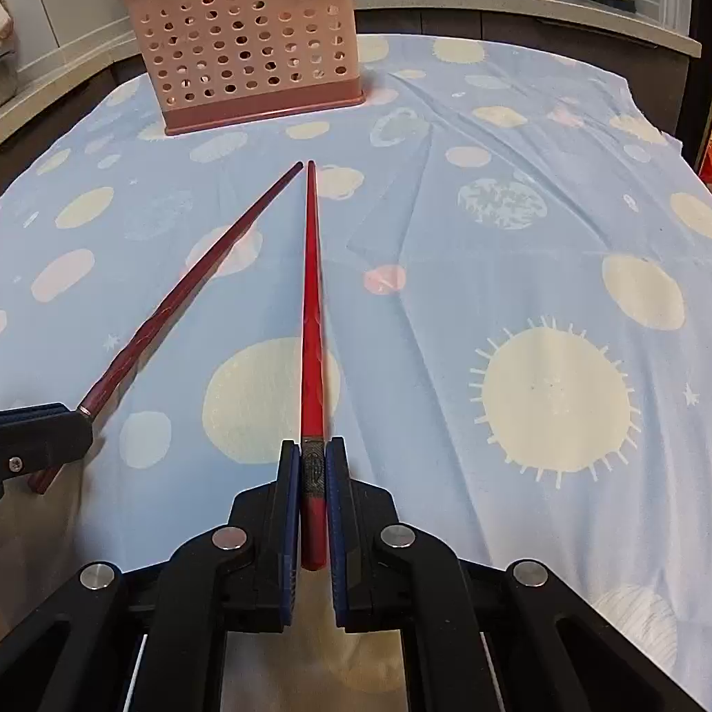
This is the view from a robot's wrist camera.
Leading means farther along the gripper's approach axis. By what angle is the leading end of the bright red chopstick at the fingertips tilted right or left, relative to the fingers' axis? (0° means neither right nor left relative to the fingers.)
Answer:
0 degrees
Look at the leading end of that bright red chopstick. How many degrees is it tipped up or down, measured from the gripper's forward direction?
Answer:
Up by 32 degrees
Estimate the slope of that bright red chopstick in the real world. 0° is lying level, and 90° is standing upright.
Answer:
6 degrees
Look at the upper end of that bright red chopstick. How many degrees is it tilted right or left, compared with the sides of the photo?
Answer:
0 degrees
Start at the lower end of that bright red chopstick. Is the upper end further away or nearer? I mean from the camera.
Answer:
Further away
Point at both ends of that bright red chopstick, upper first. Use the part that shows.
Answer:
312,161 and 314,570
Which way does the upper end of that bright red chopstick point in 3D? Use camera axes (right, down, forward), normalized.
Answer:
[-0.07, -0.74, 0.67]
